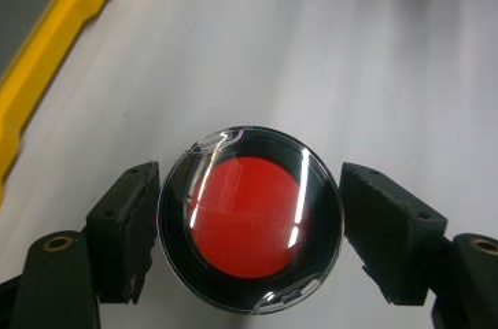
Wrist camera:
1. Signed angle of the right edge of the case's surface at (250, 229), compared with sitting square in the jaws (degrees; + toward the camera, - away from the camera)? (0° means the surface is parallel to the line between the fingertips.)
-1
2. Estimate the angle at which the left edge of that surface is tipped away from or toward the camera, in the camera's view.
Toward the camera by 6°.
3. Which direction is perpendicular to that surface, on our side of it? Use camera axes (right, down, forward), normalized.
[0.11, -0.25, -0.96]
